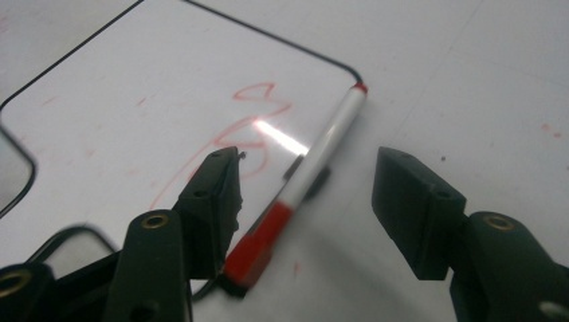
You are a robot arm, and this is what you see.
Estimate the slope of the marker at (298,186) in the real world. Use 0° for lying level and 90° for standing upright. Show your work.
Ends: upper (365,85); lower (227,291)
Axis, lower to upper (right, down, forward): (0.54, -0.76, 0.37)
Up: (-0.11, -0.46, -0.88)
Result: 2°
